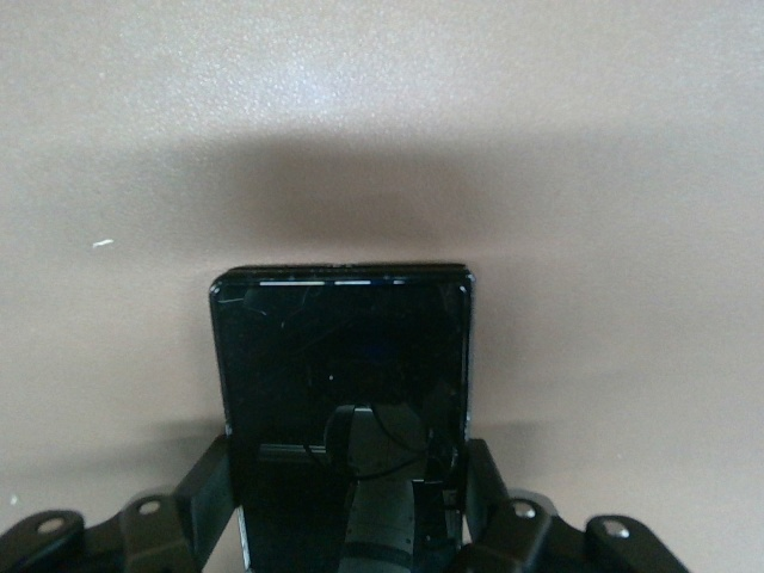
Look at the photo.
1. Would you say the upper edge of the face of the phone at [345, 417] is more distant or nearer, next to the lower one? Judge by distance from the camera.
Nearer.
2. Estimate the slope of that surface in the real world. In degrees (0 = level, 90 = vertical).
6 degrees.
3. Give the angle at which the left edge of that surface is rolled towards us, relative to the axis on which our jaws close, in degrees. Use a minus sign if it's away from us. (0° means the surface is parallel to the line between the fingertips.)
-2
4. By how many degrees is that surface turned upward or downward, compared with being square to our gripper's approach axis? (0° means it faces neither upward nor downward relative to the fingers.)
7 degrees down.
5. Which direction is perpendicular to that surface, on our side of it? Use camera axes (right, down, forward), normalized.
x=-0.03, y=0.23, z=-0.97
